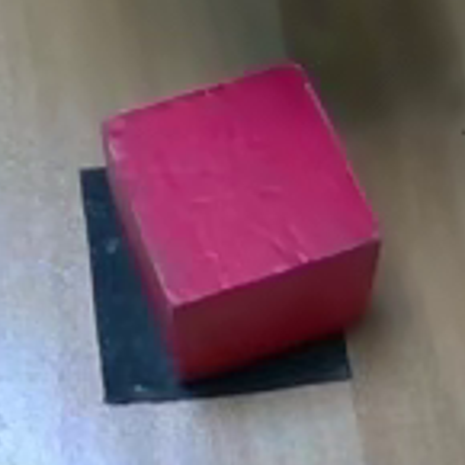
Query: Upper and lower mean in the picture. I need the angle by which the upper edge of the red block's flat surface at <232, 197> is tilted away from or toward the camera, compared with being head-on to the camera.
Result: 27° away from the camera
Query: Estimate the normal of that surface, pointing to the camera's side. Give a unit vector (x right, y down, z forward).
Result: x=0.02, y=-0.43, z=-0.90
